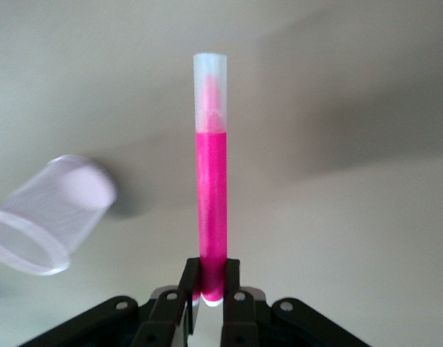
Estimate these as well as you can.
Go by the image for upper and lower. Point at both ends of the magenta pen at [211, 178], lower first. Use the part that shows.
[213, 306] and [210, 53]
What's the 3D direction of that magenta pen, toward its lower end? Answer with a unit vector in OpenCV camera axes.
x=0.00, y=0.97, z=0.24
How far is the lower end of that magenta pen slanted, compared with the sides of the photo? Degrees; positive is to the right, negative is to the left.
1
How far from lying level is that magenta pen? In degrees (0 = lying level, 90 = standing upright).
23 degrees
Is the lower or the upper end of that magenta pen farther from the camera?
lower
